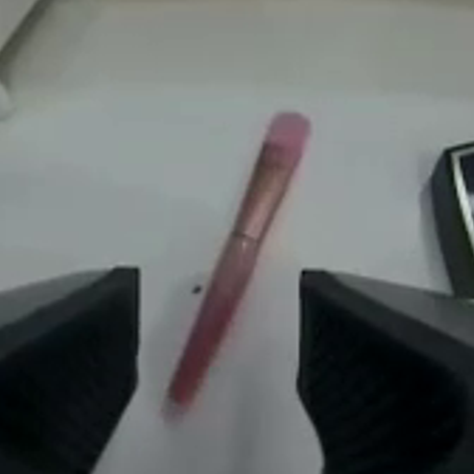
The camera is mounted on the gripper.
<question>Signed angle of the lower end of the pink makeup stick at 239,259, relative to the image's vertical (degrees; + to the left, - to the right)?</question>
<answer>22</answer>
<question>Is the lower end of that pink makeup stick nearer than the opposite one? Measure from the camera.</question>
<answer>yep</answer>
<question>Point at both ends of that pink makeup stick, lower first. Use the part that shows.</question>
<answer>171,415 and 295,112</answer>
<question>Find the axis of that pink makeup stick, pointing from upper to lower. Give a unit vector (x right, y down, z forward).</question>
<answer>[-0.36, 0.86, -0.35]</answer>
